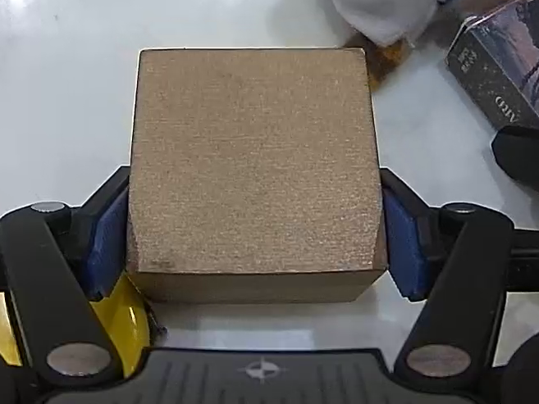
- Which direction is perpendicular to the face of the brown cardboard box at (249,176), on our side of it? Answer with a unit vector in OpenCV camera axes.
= x=0.04, y=-0.36, z=-0.93
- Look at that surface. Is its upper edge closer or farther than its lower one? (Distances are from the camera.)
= farther
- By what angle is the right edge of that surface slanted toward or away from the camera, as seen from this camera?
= 1° away
